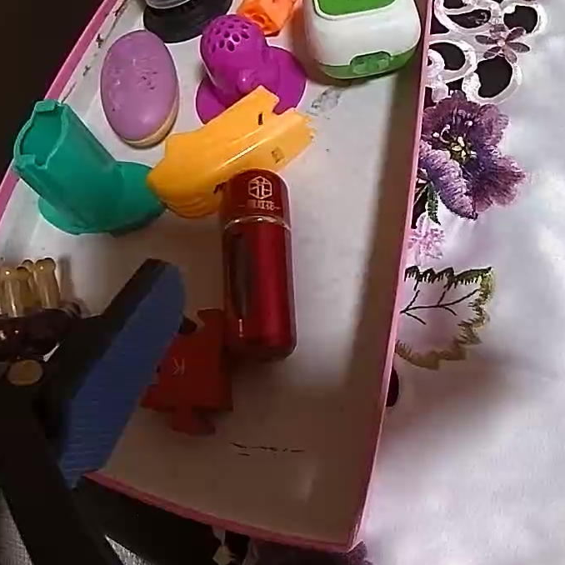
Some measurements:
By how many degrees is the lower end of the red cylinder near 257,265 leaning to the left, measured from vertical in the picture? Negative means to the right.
-5
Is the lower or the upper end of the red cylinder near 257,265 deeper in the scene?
The upper end.
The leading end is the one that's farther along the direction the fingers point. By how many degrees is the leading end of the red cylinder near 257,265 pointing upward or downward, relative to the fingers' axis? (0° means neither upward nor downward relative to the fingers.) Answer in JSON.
{"direction": "up", "degrees": 43}
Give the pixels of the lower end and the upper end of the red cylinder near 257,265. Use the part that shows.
267,360 and 250,168
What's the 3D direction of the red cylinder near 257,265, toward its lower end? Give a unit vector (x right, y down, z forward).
x=0.10, y=0.96, z=-0.26
